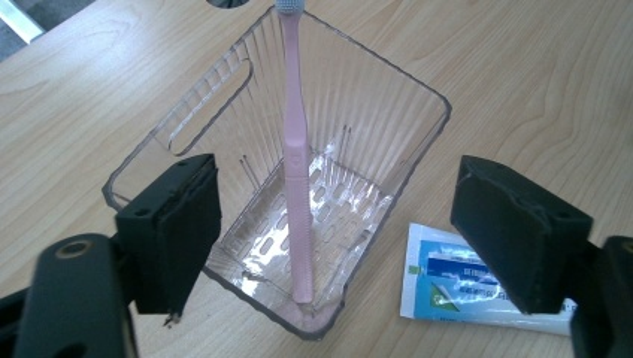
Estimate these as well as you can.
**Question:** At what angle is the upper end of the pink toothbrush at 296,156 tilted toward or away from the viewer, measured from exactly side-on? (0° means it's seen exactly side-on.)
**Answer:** 17 degrees toward the viewer

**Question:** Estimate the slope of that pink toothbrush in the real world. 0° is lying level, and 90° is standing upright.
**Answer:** 40 degrees

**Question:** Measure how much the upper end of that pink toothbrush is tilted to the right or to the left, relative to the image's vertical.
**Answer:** 3 degrees to the left

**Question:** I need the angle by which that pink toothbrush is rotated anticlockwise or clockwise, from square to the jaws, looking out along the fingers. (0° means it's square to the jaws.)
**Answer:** 2 degrees anticlockwise

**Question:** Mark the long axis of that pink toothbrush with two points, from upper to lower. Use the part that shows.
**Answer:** 287,0 and 305,303

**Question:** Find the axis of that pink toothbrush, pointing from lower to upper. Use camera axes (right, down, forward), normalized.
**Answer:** (-0.04, -0.95, -0.31)

